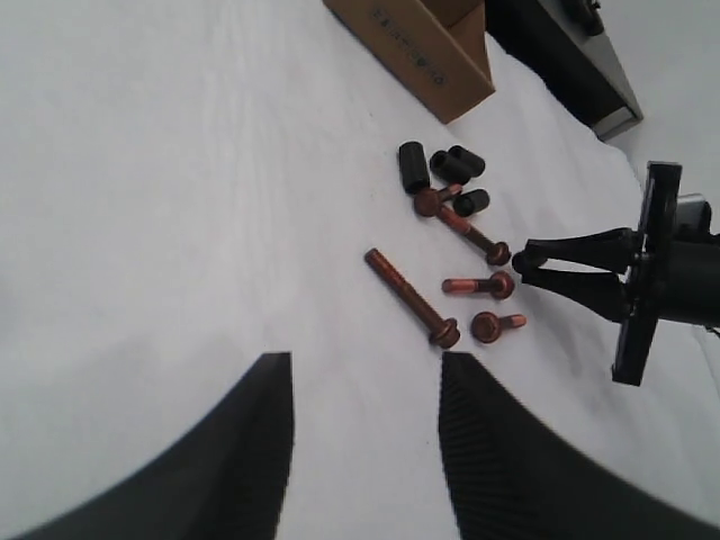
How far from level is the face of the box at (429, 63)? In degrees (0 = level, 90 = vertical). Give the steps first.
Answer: Normal (right, down, forward): [-0.04, 0.82, -0.57]
Up: [0.70, -0.38, -0.61]
Result: 90°
